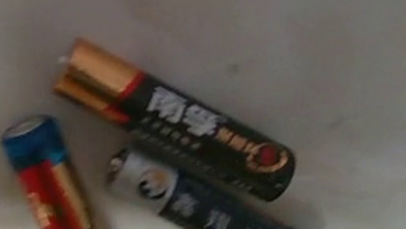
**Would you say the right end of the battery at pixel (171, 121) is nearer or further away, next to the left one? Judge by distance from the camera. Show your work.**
Ends: right (288, 184); left (61, 62)
Axis, left to right (right, down, forward): (0.84, 0.45, 0.30)
Result: further away

